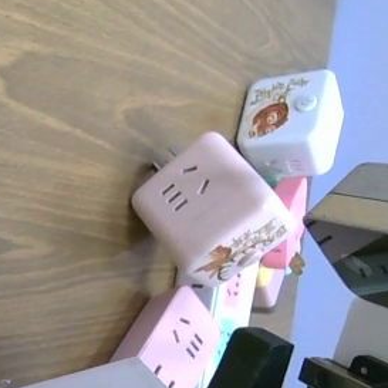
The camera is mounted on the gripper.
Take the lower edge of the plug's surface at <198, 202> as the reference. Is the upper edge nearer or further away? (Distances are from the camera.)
further away
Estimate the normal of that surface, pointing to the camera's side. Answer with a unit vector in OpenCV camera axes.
[-0.32, -0.31, -0.89]
